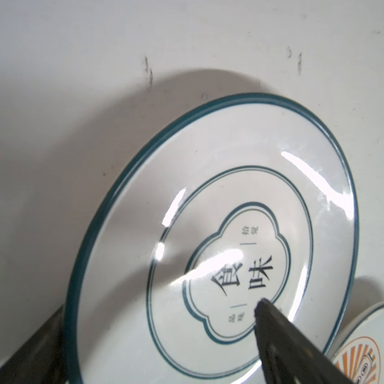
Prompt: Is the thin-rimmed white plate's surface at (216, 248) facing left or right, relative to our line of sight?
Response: Right.

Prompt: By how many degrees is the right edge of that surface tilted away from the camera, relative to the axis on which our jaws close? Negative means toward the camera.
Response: 24

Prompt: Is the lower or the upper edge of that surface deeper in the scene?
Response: Lower.

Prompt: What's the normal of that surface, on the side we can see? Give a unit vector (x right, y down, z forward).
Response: (0.52, 0.19, -0.83)

